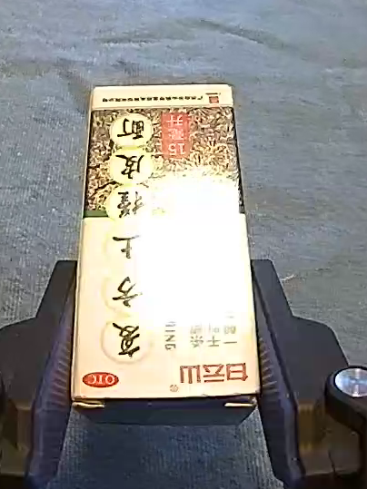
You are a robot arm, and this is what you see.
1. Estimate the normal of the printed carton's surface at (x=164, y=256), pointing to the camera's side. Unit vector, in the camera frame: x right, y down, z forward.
[0.00, -0.44, -0.90]
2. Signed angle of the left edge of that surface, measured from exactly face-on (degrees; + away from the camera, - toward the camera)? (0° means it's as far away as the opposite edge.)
2
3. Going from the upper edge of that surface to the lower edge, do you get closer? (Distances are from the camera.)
yes
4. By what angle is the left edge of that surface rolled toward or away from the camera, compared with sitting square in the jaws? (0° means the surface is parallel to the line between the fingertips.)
away by 3°
